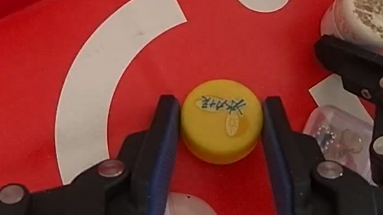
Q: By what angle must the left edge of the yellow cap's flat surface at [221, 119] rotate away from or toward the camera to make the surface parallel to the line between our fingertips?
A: Turn it 3 degrees away from the camera.
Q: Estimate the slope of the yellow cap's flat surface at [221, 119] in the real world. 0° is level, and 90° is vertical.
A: 16 degrees.
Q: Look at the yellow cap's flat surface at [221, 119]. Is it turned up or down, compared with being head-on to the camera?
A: Up.
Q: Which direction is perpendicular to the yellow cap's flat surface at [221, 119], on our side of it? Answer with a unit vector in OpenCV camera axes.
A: x=-0.02, y=-0.31, z=-0.95
